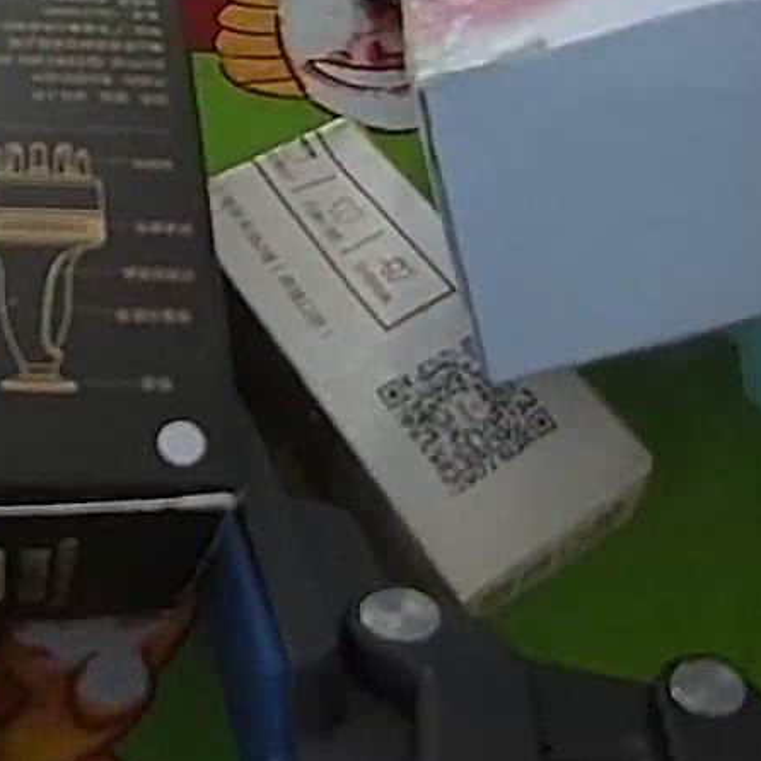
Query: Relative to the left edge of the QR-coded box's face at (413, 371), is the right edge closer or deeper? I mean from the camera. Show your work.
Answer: Normal (right, down, forward): (0.18, -0.49, -0.85)
Result: deeper
